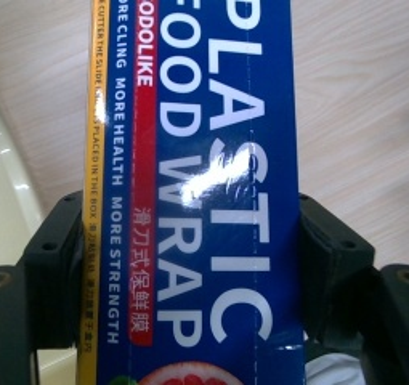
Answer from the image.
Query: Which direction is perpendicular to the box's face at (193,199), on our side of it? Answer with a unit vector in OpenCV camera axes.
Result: (0.23, -0.17, -0.96)
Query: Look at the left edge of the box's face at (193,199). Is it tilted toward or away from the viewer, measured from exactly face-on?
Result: toward the viewer
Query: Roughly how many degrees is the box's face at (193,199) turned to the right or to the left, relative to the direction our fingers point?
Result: 5 deg to the right
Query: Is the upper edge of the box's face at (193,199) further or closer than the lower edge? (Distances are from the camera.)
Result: further
